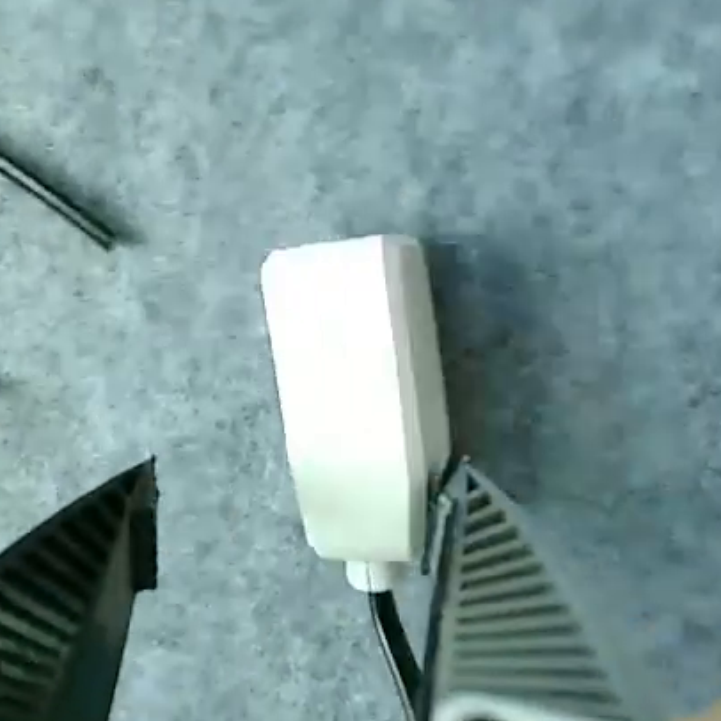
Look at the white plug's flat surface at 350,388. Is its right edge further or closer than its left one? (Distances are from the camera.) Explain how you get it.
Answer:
Normal (right, down, forward): [-0.33, 0.21, -0.92]
Result: Closer.
